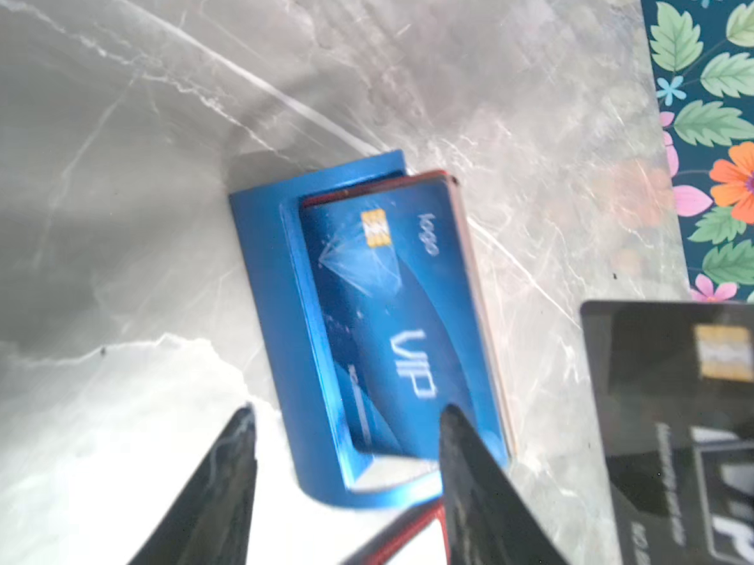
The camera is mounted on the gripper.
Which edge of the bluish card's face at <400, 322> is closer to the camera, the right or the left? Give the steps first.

Normal (right, down, forward): [-0.29, 0.36, -0.89]
Result: right

